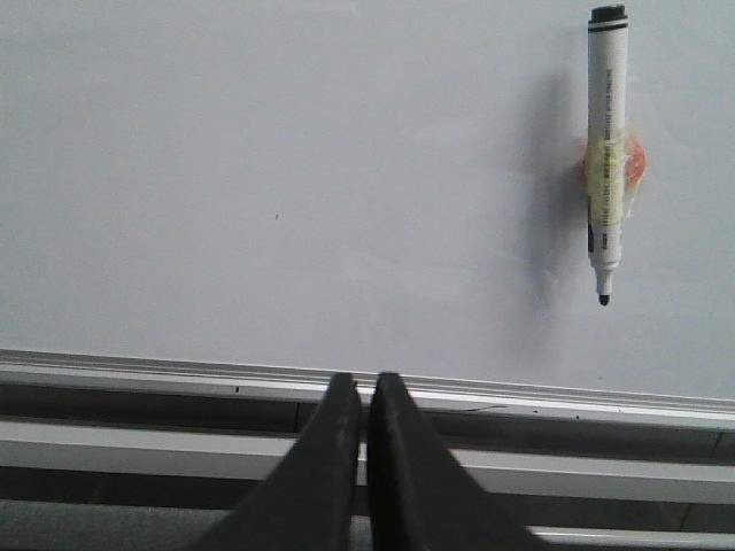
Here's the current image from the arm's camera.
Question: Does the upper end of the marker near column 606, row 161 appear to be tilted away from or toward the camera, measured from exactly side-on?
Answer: Toward

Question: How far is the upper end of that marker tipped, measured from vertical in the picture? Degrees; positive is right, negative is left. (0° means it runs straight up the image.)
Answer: 1

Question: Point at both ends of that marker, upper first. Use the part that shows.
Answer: column 609, row 5 and column 604, row 304

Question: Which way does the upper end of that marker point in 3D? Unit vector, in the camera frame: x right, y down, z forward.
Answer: x=-0.13, y=-0.92, z=-0.37

